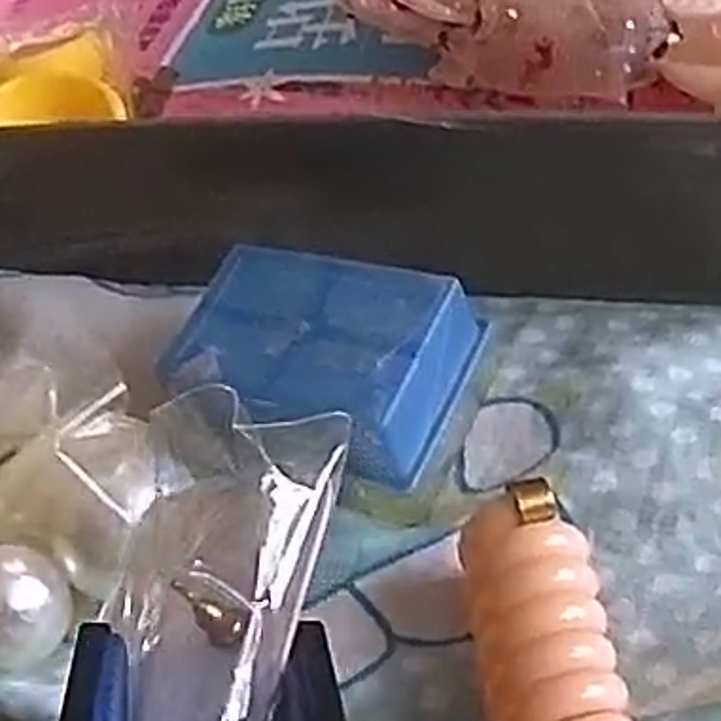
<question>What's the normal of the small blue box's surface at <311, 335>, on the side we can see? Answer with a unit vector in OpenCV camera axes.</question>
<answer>(-0.24, -0.58, -0.78)</answer>
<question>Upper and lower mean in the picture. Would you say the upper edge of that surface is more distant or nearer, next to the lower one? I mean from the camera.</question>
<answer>more distant</answer>
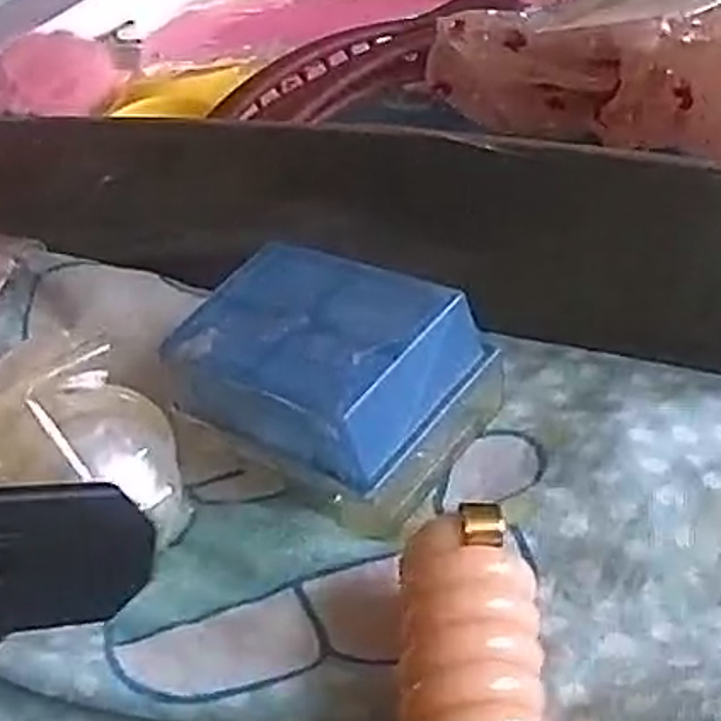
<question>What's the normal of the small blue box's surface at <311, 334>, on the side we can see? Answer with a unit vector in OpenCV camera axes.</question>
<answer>(-0.27, -0.71, -0.65)</answer>
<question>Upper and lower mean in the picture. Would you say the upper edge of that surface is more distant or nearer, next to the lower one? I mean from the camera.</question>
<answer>more distant</answer>
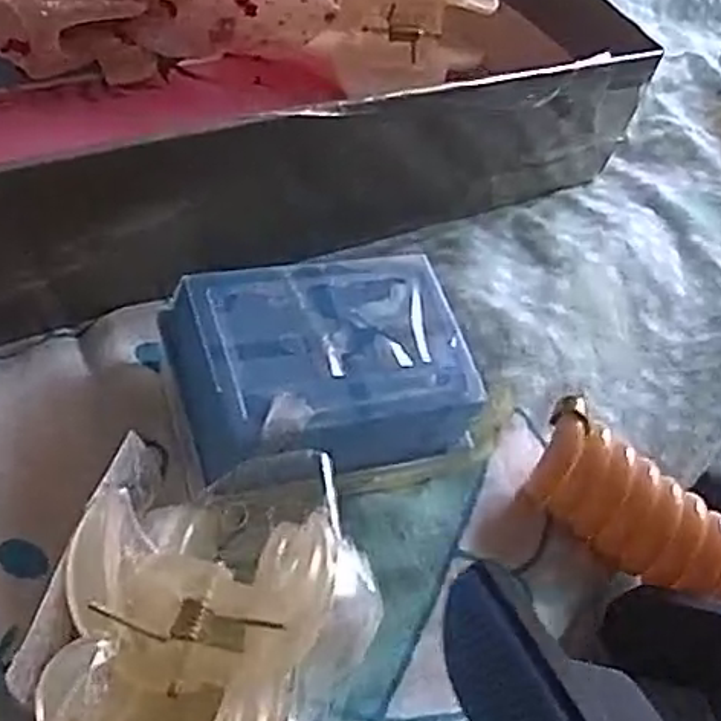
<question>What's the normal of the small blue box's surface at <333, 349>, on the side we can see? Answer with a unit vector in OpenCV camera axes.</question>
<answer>(0.34, -0.52, -0.78)</answer>
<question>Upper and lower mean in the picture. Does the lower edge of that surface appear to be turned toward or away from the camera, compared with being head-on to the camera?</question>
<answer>toward the camera</answer>
